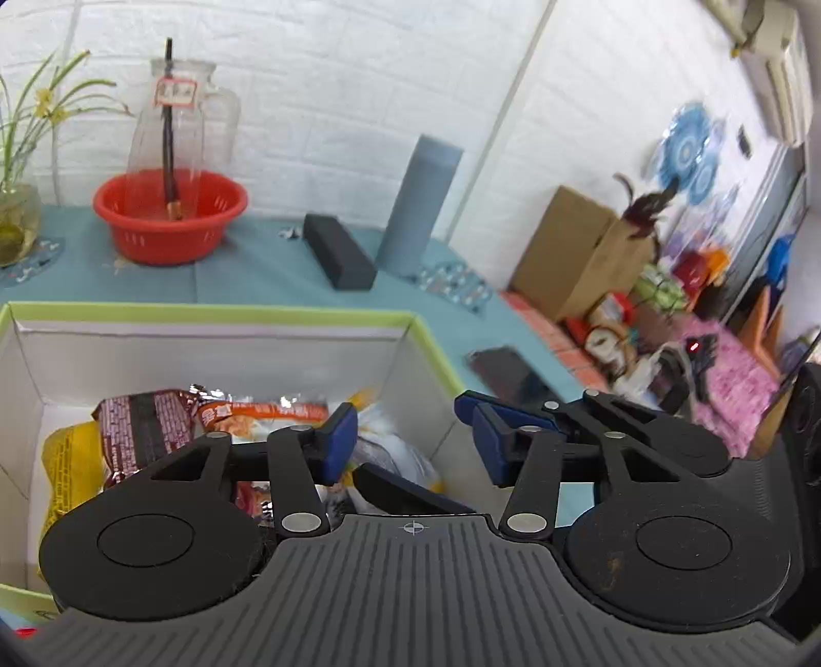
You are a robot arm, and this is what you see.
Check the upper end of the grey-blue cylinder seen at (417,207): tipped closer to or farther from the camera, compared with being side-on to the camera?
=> Closer to the camera
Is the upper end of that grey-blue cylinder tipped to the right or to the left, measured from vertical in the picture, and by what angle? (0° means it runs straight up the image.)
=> To the right by 20°
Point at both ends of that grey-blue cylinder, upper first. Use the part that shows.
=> (442,141) and (393,274)
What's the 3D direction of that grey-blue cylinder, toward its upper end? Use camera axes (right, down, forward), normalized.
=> x=0.32, y=-0.78, z=-0.54
